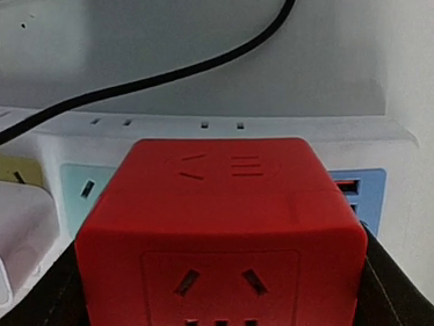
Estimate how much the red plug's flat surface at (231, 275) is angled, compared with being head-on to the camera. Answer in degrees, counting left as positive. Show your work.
Normal (right, down, forward): [0.01, 0.32, -0.95]
Result: -3
